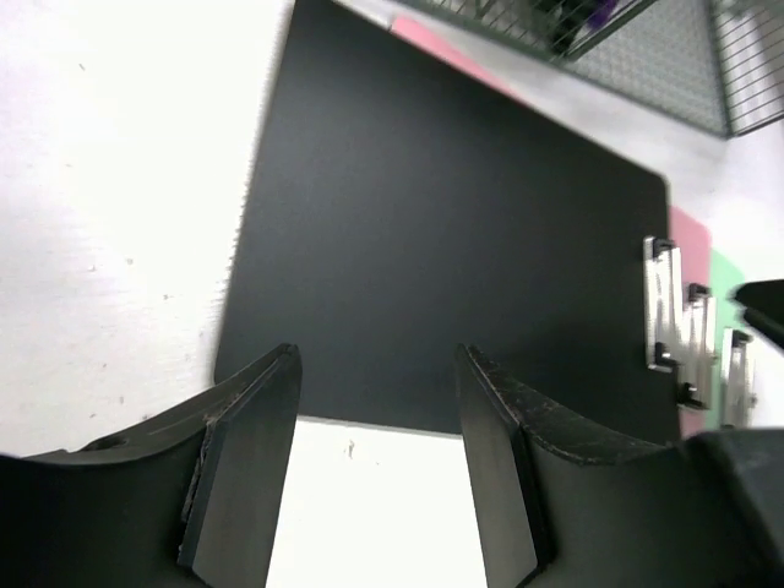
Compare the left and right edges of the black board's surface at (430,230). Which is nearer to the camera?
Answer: Left.
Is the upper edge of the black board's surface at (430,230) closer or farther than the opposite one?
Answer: Farther.
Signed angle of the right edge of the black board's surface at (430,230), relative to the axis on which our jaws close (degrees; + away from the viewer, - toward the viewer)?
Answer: 28
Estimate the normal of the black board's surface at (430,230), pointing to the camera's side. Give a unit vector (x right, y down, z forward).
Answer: x=0.46, y=-0.19, z=-0.87
